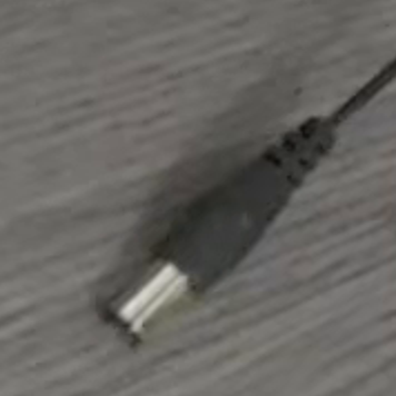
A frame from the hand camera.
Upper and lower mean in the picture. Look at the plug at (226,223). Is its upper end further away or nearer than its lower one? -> Further away.
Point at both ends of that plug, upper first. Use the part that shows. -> (329,120) and (119,331)
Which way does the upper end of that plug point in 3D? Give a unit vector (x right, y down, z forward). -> x=0.69, y=-0.67, z=0.27
